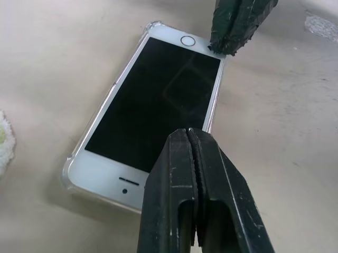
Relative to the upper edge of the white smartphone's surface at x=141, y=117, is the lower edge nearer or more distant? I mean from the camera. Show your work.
Normal (right, down, forward): [0.12, -0.51, -0.85]
Result: Nearer
